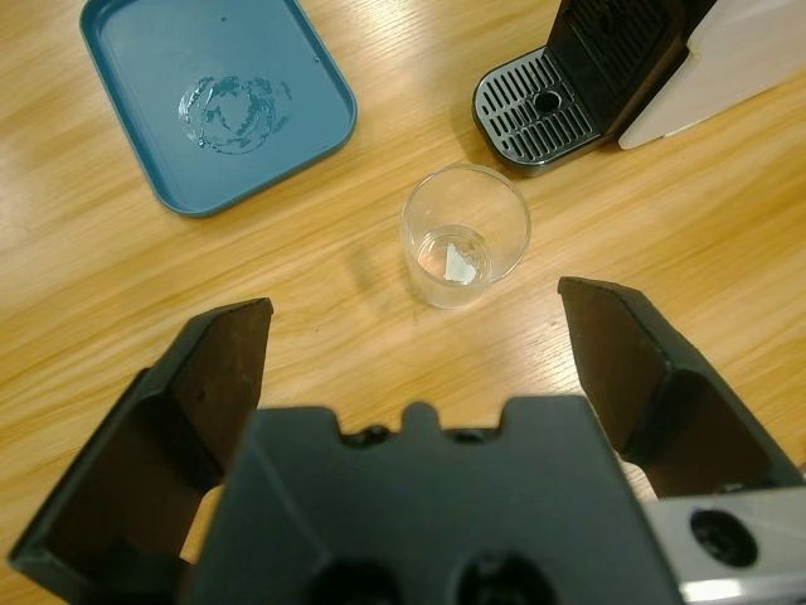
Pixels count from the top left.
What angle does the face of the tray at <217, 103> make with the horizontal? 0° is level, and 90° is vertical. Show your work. Normal (right, down, forward): x=-0.02, y=-0.18, z=-0.98
Up: x=-0.02, y=-0.18, z=-0.98
Result: 0 degrees
